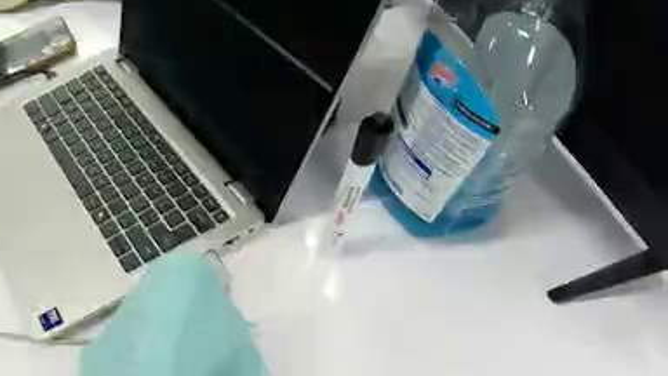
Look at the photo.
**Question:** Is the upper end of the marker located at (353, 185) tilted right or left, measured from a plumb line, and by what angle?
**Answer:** 0 degrees

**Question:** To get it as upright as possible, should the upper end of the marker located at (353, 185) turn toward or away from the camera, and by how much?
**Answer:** Turn it 1 degree toward the camera

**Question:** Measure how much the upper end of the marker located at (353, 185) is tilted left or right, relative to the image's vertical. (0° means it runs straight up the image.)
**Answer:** 22 degrees right

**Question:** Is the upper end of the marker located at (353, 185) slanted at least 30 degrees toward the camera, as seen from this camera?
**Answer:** Yes

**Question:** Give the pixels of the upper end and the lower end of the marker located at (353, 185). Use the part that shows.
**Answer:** (382, 113) and (328, 248)

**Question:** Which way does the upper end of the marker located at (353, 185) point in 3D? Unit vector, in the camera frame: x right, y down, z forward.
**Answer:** x=0.19, y=-0.72, z=-0.67

